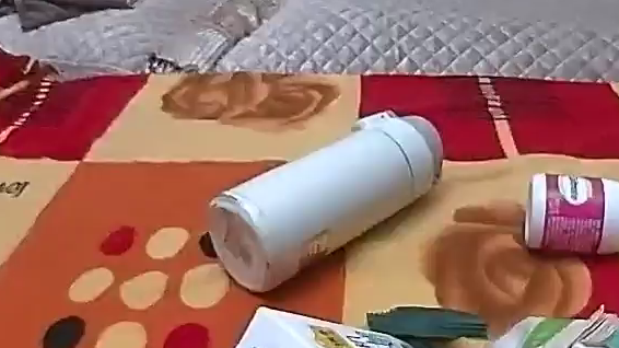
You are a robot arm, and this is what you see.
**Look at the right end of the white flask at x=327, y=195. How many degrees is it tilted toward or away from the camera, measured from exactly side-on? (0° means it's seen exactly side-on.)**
37° away

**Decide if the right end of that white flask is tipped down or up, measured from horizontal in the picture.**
Up

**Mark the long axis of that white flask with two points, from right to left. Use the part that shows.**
x=435, y=130 and x=220, y=261

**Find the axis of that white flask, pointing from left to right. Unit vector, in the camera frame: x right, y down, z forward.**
[0.71, -0.40, 0.58]

